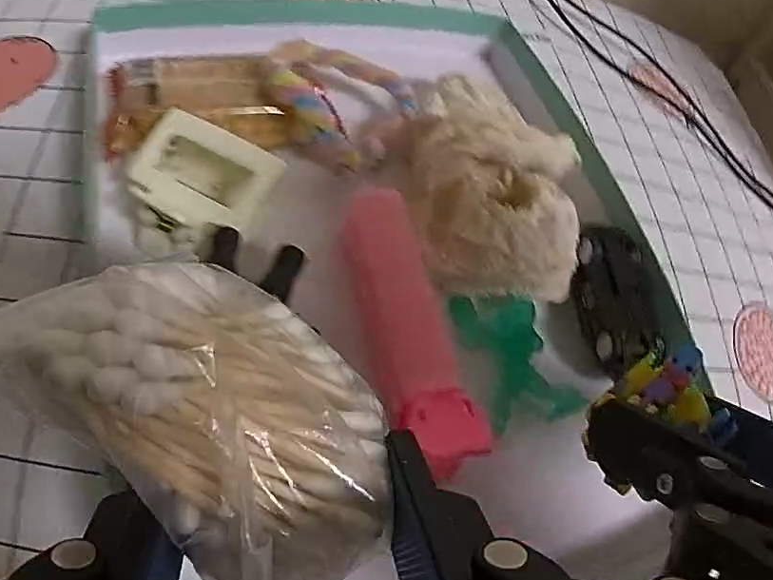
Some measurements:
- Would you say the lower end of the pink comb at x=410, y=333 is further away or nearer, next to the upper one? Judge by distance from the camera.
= Nearer.
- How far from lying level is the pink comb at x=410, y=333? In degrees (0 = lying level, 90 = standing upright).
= 4°.
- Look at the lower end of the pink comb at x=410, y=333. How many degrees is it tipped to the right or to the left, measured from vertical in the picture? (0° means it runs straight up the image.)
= 18° right.
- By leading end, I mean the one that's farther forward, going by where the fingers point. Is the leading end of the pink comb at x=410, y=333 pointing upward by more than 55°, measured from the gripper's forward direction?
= No.
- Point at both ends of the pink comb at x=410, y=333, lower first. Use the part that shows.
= x=455, y=476 and x=360, y=191
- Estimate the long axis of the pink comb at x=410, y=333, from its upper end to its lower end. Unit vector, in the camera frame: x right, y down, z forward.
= (0.28, 0.83, -0.49)
